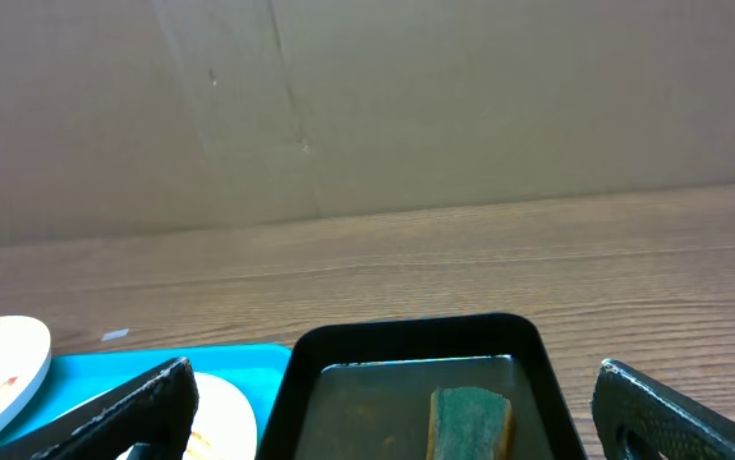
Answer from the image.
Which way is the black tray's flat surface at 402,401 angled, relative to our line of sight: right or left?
left
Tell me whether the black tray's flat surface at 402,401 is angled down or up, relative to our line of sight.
up
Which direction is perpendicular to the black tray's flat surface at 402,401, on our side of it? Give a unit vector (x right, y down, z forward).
x=-0.16, y=-0.89, z=-0.43
